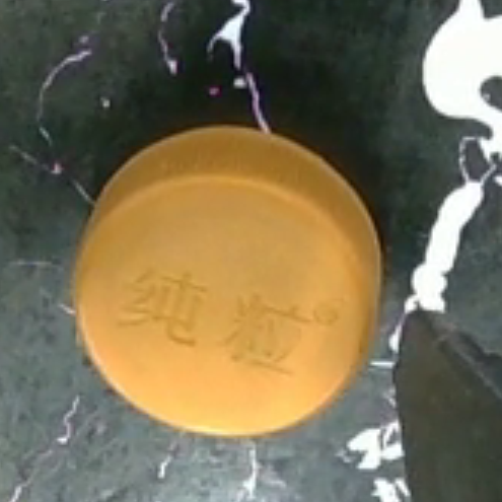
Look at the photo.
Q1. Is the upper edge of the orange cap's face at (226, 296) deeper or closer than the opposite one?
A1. Closer.

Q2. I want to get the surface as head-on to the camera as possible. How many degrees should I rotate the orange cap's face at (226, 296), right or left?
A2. Turn it 7° right.

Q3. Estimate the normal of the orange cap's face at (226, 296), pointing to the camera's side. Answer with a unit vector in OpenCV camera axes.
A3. [-0.10, 0.36, -0.93]

